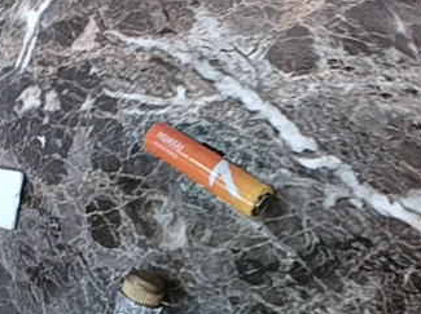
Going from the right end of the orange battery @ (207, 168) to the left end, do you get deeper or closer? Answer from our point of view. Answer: deeper
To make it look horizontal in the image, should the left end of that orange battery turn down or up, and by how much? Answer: turn it down by 32°
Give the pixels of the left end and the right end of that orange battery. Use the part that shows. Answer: (148, 131) and (265, 205)
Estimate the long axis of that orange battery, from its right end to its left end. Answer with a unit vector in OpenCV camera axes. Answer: x=-0.75, y=-0.46, z=0.48
